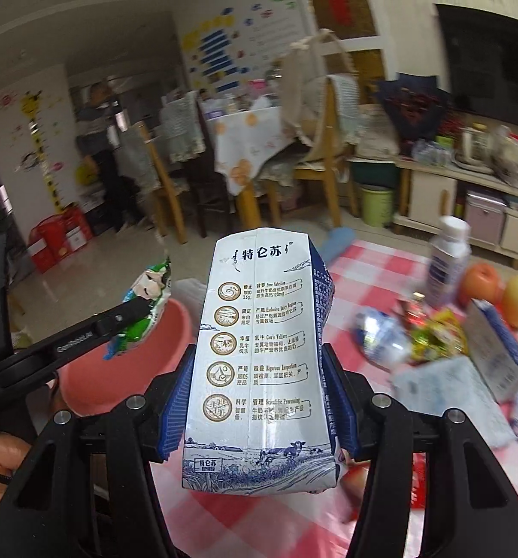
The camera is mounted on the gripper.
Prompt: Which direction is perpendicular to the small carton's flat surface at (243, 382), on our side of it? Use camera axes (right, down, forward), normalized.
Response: [-0.13, -0.65, -0.75]

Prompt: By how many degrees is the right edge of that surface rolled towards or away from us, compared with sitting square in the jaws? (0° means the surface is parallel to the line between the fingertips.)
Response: 7° towards us

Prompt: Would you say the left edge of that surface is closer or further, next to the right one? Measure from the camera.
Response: further

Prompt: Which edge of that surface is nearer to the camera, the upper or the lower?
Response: the lower edge

